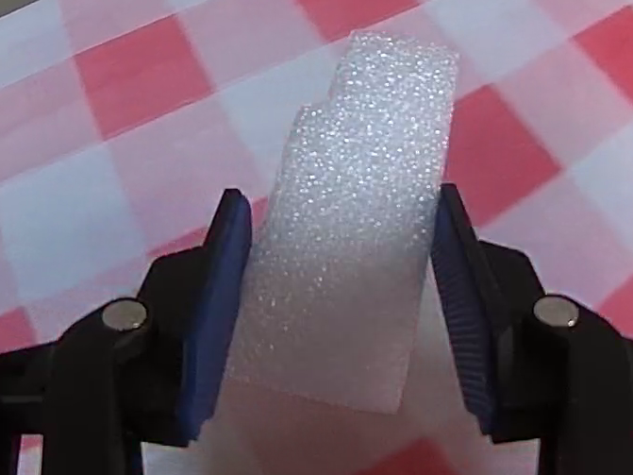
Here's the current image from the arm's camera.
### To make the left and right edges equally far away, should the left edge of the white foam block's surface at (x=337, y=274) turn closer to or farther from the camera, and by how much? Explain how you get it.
Normal (right, down, forward): x=0.00, y=-0.03, z=-1.00
Result: Turn it farther from the camera by 2 degrees

